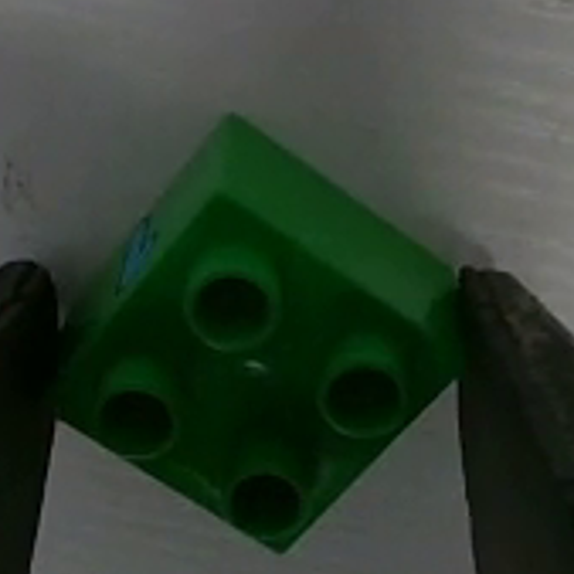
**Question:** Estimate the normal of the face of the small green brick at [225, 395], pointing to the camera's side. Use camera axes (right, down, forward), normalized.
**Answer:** x=-0.04, y=0.48, z=-0.88

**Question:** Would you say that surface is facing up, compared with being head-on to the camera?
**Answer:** No

